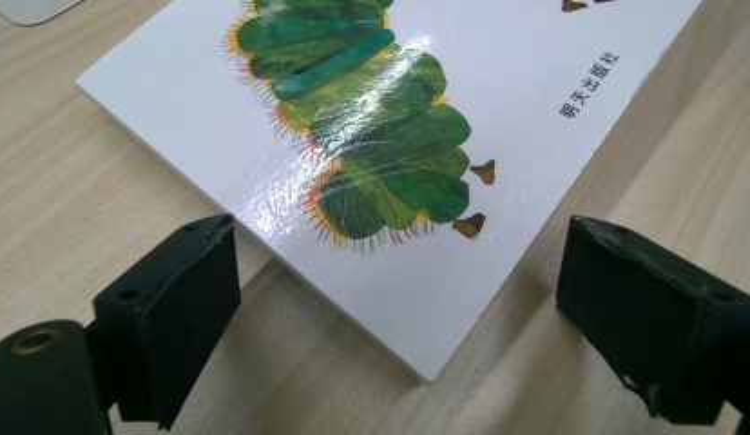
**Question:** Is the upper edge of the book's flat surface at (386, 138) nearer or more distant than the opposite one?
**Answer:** more distant

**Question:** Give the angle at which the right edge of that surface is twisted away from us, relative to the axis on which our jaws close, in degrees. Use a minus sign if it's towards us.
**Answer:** -2

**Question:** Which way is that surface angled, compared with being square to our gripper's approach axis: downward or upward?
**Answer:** upward

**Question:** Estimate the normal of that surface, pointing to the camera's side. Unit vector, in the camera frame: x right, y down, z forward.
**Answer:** (-0.01, -0.36, -0.93)

